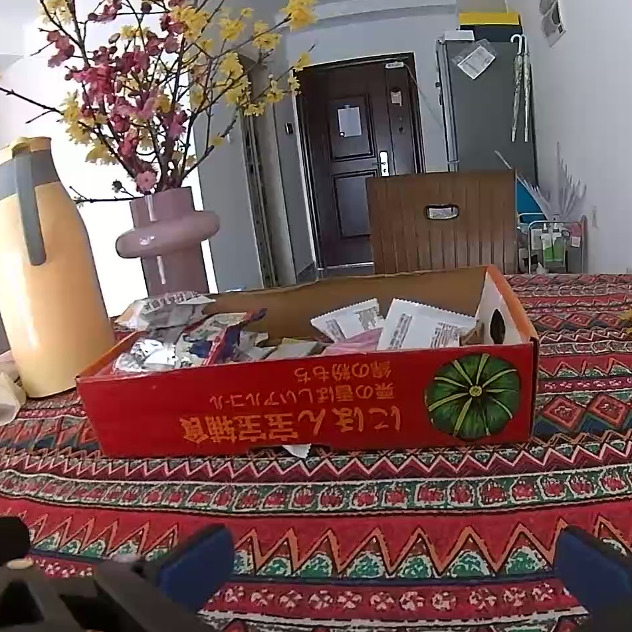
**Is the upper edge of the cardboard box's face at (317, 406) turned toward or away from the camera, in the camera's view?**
Toward.

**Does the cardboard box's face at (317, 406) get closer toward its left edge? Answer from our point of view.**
No.

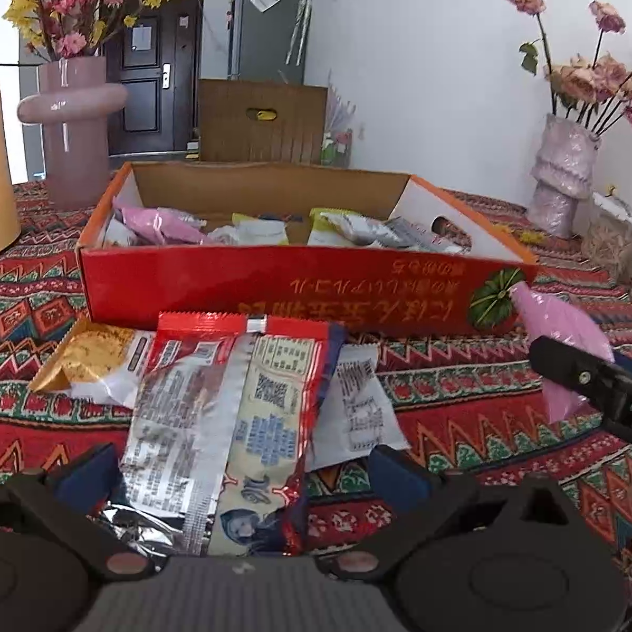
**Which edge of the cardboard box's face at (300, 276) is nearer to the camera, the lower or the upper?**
Upper.

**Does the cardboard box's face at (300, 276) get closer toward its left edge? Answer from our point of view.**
Yes.

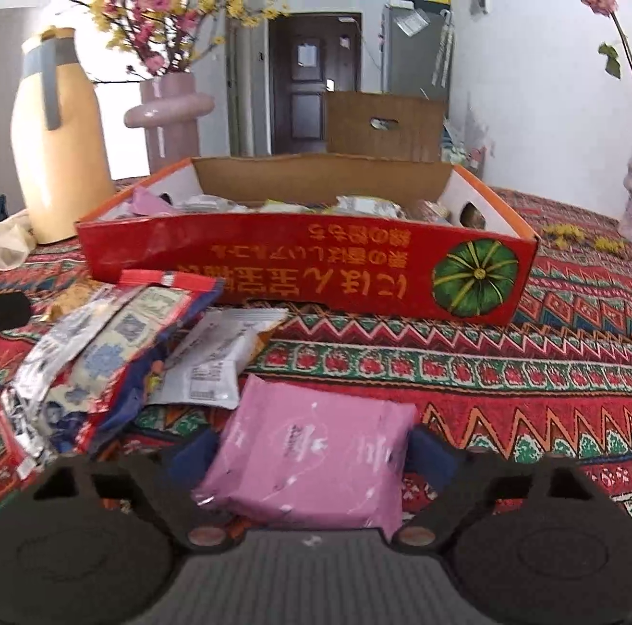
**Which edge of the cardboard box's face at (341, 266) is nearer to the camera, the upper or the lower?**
Upper.

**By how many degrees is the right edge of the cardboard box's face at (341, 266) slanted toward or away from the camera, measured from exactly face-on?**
Toward by 3°.

